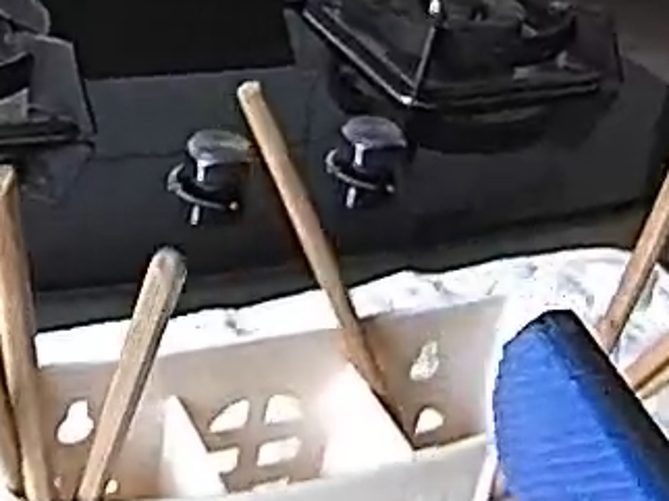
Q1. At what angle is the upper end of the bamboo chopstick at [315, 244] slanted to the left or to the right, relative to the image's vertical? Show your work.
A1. Ends: upper [244, 80]; lower [383, 409]
Result: 23 degrees left

